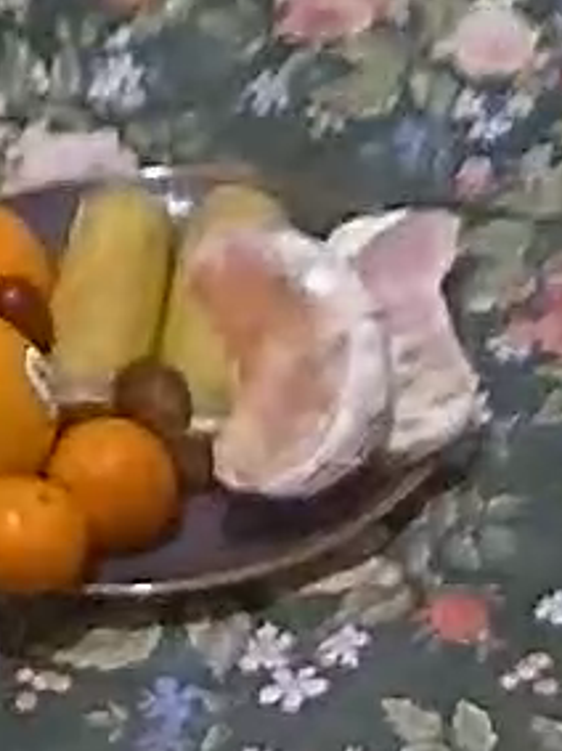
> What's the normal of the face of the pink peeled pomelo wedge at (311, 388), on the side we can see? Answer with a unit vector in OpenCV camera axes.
(-0.33, -0.54, -0.77)
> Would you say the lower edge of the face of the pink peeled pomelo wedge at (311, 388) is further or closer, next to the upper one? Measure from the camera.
Closer
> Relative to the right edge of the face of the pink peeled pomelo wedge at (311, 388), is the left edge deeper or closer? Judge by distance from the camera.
Deeper
